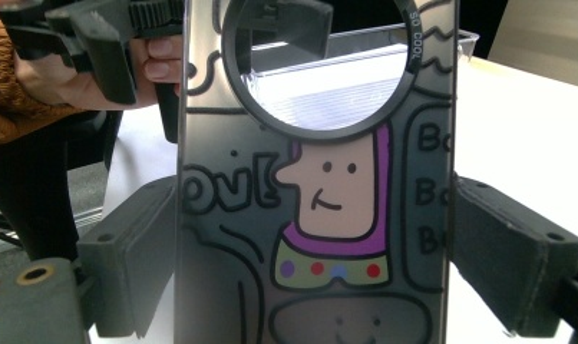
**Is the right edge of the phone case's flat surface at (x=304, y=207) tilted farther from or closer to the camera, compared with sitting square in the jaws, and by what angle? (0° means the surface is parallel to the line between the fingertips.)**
3 degrees closer to the camera

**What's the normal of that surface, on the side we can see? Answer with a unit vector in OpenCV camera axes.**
[-0.02, 0.03, -1.00]

